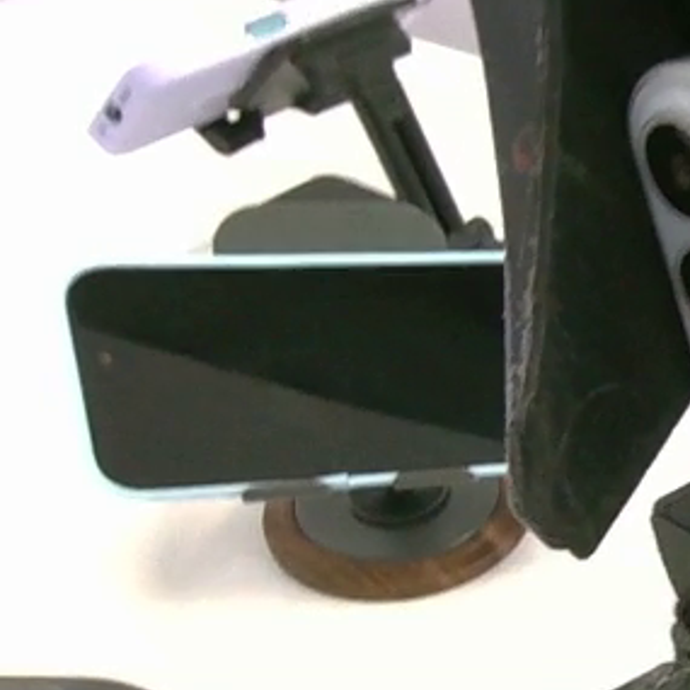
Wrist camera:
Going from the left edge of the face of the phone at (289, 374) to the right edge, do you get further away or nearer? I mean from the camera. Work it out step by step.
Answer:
Normal (right, down, forward): [-0.20, -0.06, -0.98]
Result: Nearer.
